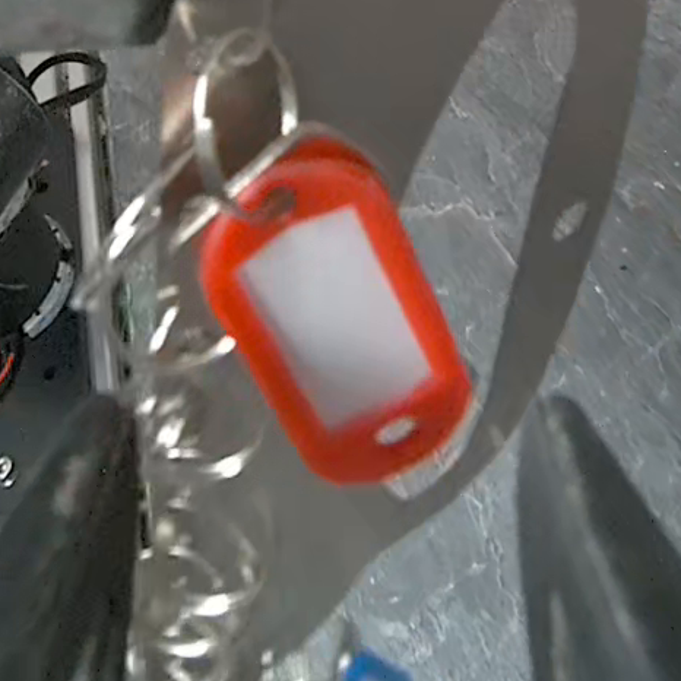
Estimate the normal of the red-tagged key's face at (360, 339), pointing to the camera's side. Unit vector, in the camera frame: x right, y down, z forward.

x=0.02, y=0.45, z=-0.89

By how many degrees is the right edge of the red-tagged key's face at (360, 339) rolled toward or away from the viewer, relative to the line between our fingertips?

0°

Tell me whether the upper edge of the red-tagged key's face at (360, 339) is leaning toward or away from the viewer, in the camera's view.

toward

